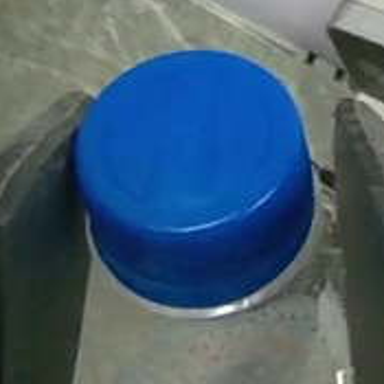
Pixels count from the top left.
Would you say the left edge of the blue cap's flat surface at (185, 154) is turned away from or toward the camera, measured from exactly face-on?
away from the camera
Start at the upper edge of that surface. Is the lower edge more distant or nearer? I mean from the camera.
nearer
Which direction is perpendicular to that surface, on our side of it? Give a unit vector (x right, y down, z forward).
[-0.12, -0.49, -0.86]
